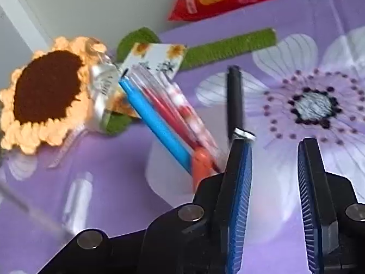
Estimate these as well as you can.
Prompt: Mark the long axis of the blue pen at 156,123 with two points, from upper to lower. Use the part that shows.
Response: 119,76 and 194,169

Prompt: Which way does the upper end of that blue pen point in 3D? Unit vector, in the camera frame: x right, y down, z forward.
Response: x=-0.60, y=-0.73, z=-0.34

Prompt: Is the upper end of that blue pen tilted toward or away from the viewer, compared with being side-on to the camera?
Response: Toward the viewer.

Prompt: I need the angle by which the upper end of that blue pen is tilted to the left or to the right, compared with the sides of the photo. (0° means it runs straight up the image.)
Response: To the left by 39°.

